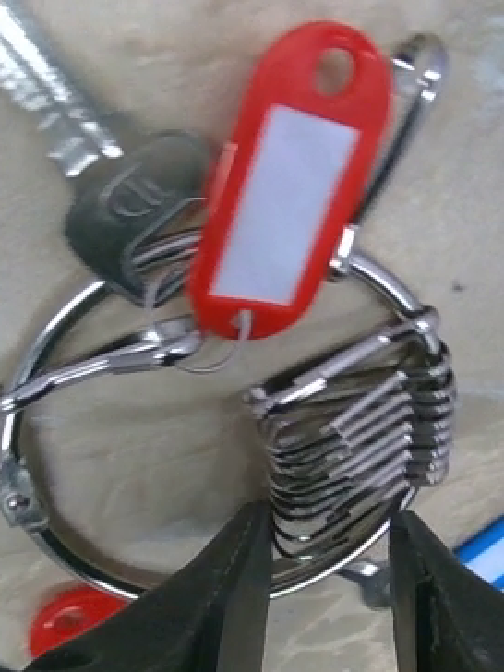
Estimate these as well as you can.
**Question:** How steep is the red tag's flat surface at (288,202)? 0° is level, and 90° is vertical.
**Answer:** 5°

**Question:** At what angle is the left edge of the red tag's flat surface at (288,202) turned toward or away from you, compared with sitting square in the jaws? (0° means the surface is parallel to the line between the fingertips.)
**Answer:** 19° toward

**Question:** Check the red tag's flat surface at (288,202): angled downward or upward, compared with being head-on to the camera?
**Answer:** Down

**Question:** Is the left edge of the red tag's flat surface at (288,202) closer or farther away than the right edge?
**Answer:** Closer

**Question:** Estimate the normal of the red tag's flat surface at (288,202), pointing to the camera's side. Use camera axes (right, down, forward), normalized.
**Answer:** [0.23, 0.51, -0.83]

